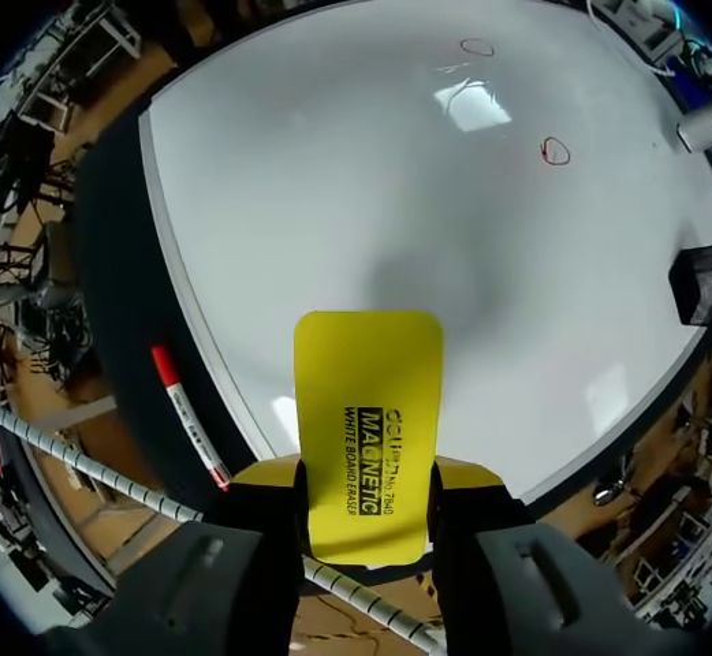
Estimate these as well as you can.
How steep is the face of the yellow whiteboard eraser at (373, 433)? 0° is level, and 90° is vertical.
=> 4°.
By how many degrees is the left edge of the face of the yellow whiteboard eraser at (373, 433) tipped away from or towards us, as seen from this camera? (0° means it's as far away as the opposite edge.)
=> Away by 1°.
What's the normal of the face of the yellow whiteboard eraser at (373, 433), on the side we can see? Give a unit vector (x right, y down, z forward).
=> [-0.08, 0.00, -1.00]
